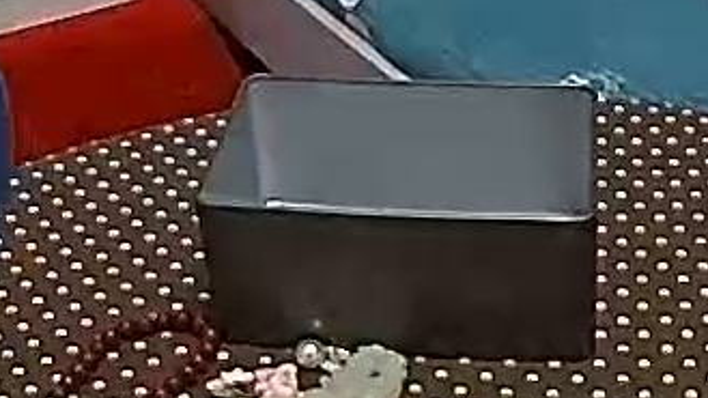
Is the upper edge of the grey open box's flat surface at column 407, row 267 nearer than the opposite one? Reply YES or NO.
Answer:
YES
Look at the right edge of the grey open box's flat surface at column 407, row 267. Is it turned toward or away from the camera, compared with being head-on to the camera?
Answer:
toward
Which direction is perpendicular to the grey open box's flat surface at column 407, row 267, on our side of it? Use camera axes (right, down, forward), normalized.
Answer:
(-0.16, 0.58, -0.80)
